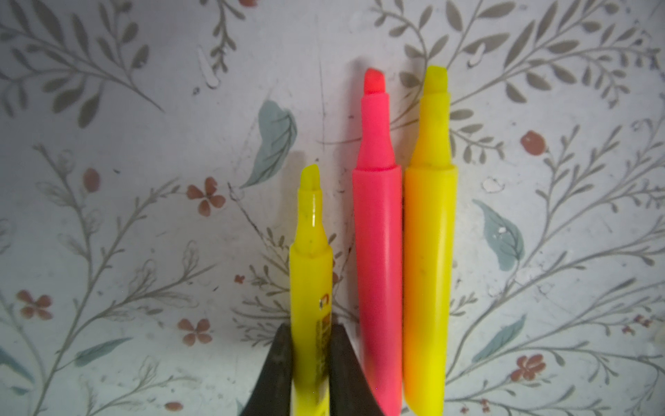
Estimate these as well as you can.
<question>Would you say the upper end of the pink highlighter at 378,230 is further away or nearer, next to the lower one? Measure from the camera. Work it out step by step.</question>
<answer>Ends: upper 371,69; lower 385,415
Axis, lower to upper (right, down, forward): (-0.09, -0.95, -0.28)
Result: nearer</answer>
